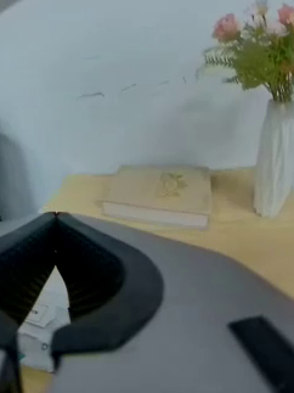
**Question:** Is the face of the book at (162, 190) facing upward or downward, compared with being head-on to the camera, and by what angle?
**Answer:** up by 49 degrees

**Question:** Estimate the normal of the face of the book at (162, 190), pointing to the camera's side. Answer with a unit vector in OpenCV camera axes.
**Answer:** (-0.08, -0.74, -0.67)

